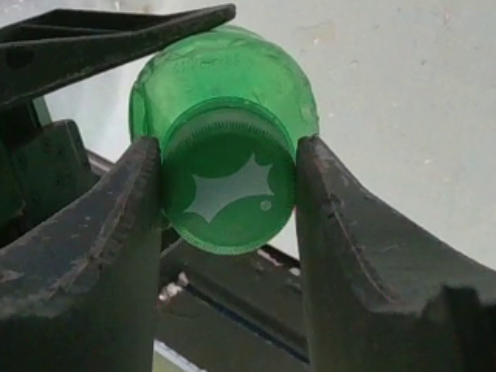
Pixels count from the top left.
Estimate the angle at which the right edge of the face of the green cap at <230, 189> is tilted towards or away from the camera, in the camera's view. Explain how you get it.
Normal (right, down, forward): x=0.03, y=0.39, z=-0.92
Result: 0°.

